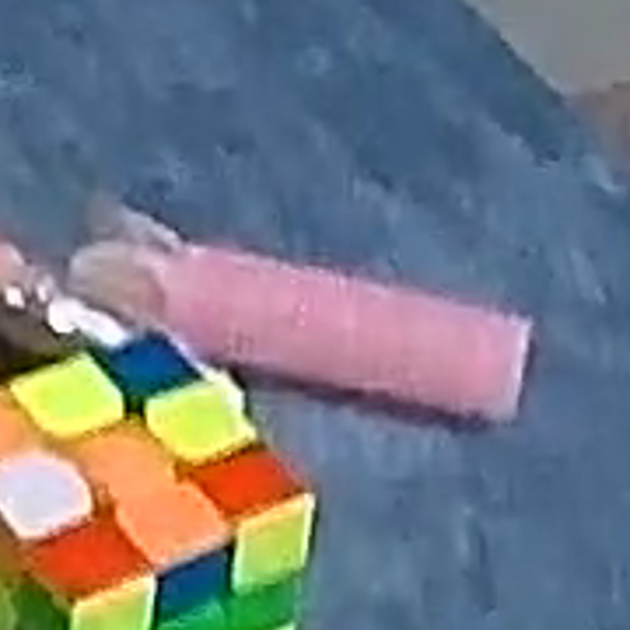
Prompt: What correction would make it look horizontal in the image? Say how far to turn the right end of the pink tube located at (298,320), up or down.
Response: turn it 16 degrees up

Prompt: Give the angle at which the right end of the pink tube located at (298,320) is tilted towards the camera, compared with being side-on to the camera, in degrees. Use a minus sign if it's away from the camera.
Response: -4

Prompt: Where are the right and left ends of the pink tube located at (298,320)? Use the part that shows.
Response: (522,385) and (72,259)

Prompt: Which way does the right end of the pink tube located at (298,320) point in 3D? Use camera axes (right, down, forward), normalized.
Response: x=0.96, y=0.26, z=0.07

